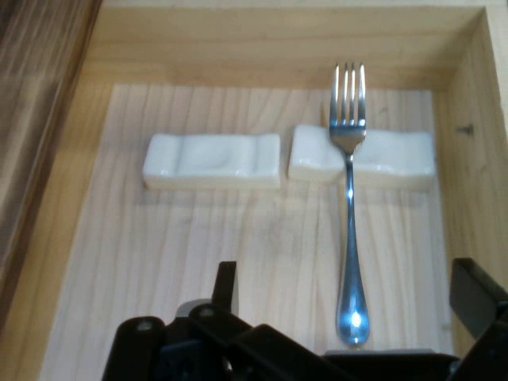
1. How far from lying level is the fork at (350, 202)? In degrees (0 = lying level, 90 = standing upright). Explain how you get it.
Ends: lower (354, 344); upper (347, 63)
Axis, upper to lower (right, down, forward): [-0.03, 0.96, -0.27]
Up: [-0.09, -0.44, -0.89]
Result: 10°
